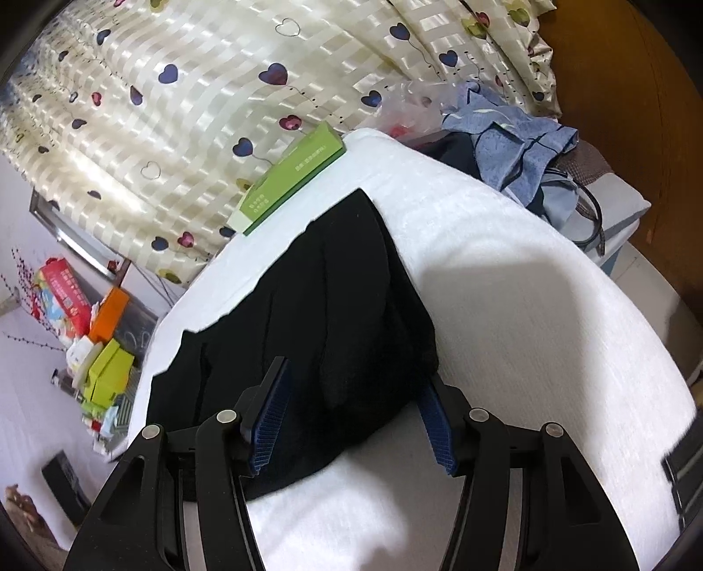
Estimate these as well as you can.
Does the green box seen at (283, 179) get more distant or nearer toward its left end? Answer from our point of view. More distant.
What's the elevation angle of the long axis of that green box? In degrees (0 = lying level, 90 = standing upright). 2 degrees.
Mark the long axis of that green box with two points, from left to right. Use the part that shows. (234, 231) and (336, 132)
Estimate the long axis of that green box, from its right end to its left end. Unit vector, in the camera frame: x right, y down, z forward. x=-0.76, y=0.59, z=0.28
